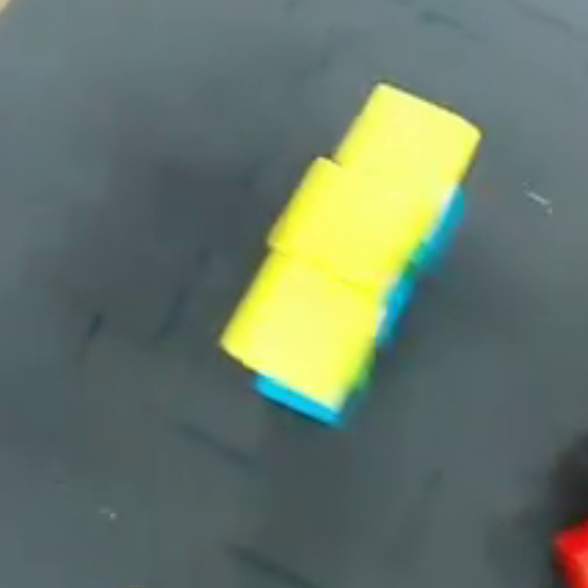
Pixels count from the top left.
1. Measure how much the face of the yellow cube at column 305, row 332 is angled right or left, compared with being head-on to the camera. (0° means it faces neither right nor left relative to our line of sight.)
4 degrees left
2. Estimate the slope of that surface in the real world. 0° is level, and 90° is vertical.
2 degrees
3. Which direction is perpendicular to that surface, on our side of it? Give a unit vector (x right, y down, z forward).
(-0.08, -0.20, -0.98)
